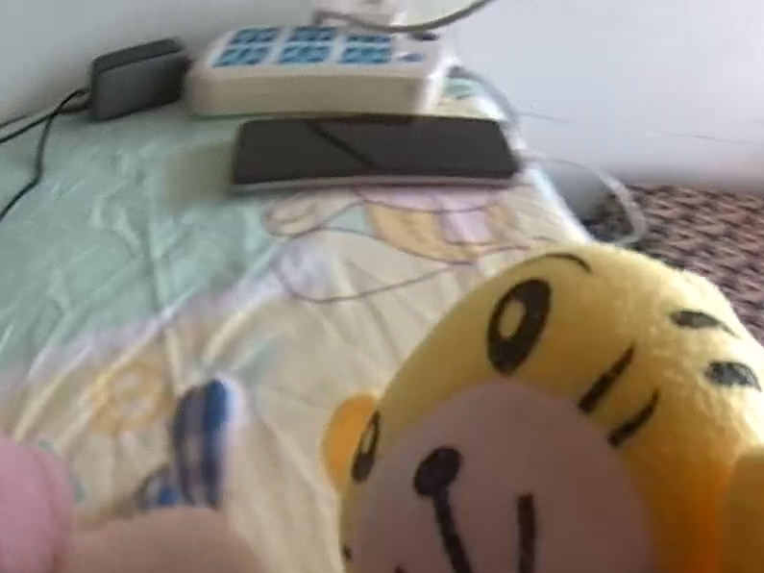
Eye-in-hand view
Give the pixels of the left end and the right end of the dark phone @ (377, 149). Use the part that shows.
(233, 155) and (521, 157)
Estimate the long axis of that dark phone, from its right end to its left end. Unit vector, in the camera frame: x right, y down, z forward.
x=-1.00, y=-0.04, z=-0.04
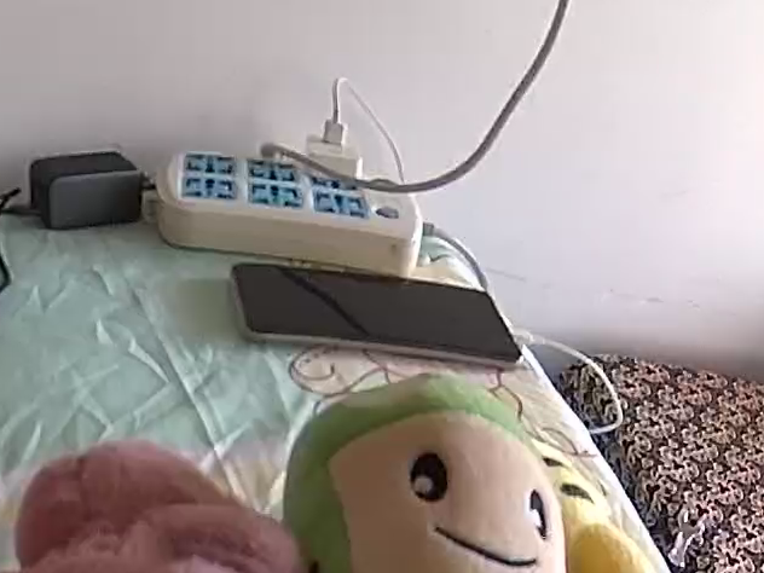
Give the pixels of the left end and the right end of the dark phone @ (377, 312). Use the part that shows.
(231, 295) and (522, 337)
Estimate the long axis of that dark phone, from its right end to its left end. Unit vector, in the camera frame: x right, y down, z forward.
x=-0.99, y=-0.10, z=-0.14
